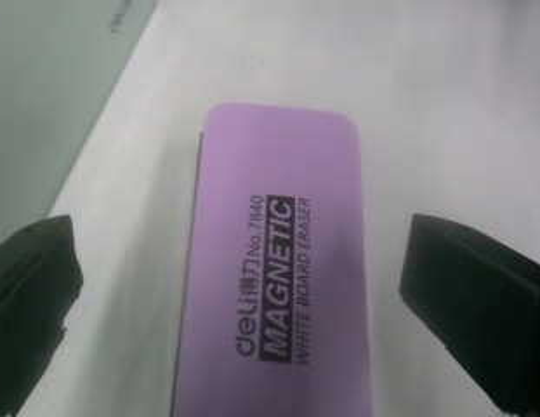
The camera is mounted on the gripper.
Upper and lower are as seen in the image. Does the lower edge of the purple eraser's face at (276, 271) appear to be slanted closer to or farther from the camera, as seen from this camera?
Closer to the camera

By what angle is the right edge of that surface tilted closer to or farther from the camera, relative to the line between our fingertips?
3 deg farther from the camera

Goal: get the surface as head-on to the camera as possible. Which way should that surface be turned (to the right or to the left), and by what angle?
Turn it 14 deg to the left

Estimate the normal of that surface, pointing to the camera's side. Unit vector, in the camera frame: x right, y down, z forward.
[0.21, -0.34, -0.91]

